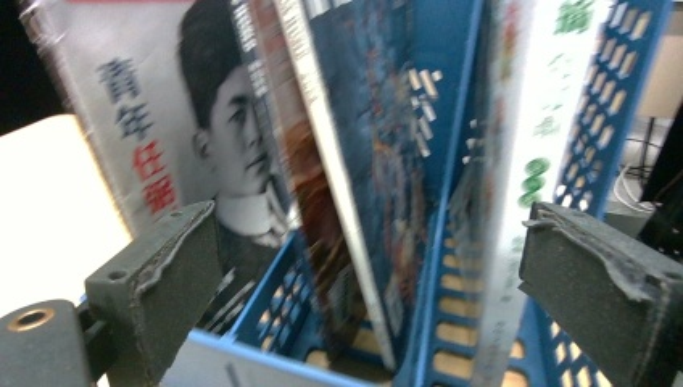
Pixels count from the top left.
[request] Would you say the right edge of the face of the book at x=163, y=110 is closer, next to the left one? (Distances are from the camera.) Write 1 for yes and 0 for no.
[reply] 0
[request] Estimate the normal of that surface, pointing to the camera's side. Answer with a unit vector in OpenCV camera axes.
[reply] x=0.95, y=0.10, z=-0.29
